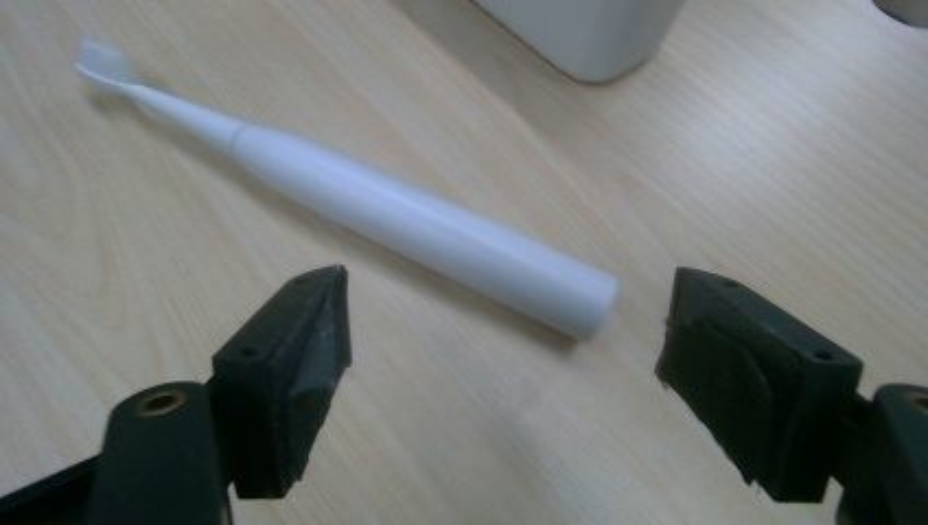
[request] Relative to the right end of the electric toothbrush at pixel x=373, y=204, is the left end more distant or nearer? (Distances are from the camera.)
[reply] More distant
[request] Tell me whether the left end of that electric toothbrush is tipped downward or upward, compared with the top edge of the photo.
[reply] Upward
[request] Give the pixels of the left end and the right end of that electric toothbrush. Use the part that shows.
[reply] x=74, y=62 and x=607, y=316
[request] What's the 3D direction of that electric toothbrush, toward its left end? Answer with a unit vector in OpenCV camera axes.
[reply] [-0.89, -0.43, 0.12]
